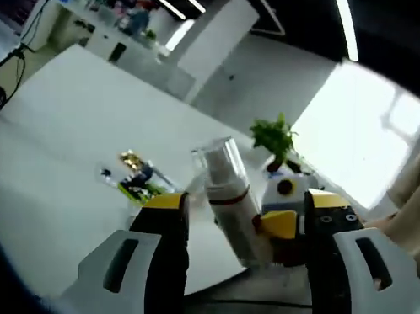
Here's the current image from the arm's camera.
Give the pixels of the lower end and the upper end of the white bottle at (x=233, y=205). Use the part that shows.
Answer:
(x=253, y=268) and (x=215, y=140)
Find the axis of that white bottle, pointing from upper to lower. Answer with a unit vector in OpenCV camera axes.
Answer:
[0.24, 0.95, 0.17]
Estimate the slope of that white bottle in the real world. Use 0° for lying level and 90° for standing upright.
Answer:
39 deg
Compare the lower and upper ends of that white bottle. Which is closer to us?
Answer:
Upper
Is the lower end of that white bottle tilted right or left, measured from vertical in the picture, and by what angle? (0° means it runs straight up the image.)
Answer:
17 deg right
